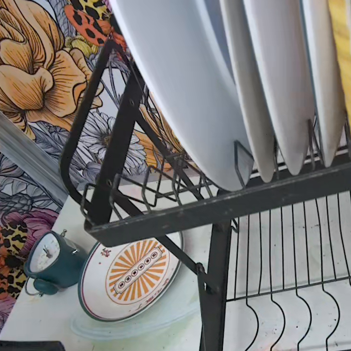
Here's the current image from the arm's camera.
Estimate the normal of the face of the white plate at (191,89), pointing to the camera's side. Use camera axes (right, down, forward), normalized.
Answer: x=0.65, y=0.04, z=-0.76
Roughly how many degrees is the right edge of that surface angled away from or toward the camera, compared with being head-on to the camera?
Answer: Away from the camera by 44°
